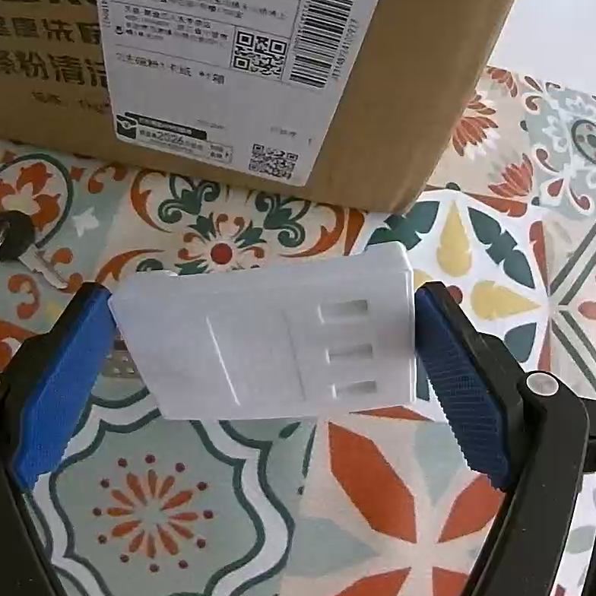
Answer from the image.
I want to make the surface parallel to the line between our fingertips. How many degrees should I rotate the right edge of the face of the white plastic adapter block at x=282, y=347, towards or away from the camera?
turn it 5 degrees away from the camera
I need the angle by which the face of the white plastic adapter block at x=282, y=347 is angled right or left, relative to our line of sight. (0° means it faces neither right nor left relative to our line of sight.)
3 degrees left
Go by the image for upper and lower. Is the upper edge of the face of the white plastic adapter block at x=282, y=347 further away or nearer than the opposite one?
nearer
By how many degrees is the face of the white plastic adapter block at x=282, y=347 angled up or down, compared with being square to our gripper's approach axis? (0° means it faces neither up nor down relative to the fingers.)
4 degrees down
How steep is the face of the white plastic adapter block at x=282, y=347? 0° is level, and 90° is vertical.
55 degrees
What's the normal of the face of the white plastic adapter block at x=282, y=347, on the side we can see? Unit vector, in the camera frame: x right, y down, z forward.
(-0.01, 0.58, -0.81)
